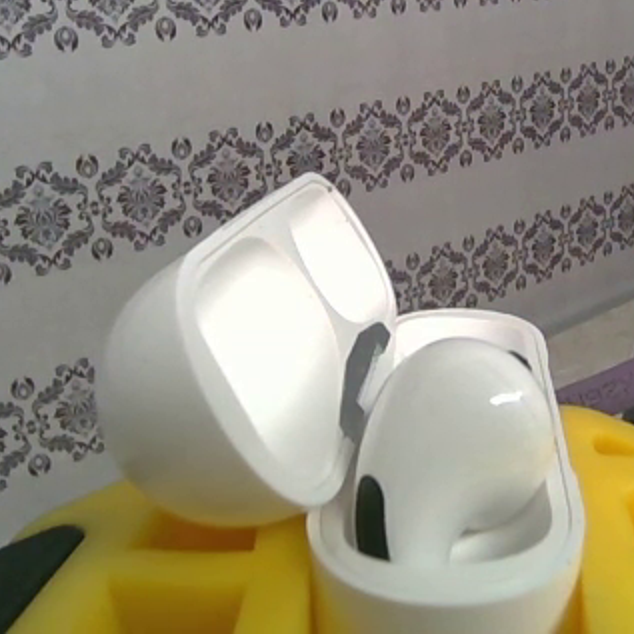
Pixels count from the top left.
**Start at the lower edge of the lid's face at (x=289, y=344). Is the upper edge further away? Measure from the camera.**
yep

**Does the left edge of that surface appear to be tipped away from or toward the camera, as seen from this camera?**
toward

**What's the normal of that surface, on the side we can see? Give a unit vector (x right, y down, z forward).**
[0.81, -0.46, -0.36]

